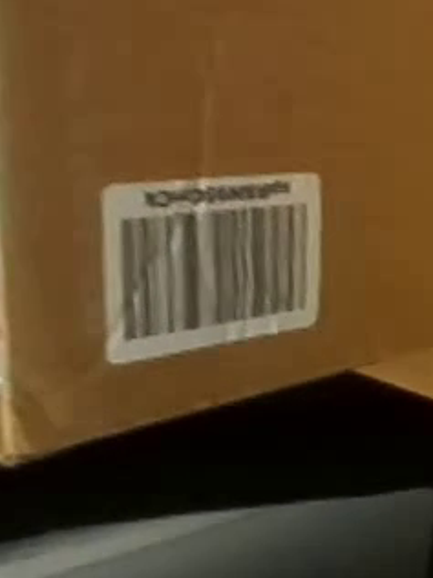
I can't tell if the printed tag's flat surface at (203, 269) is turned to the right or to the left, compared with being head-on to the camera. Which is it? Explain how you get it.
Normal (right, down, forward): (0.72, 0.20, -0.66)
Result: right
